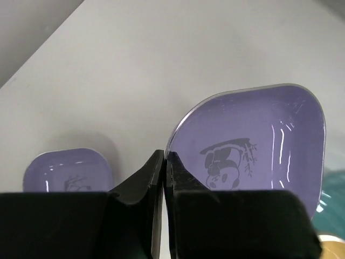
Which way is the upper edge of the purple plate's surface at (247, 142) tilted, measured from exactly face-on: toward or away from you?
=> toward me
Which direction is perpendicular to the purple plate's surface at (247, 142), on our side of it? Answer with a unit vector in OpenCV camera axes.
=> (0.06, 0.22, -0.97)
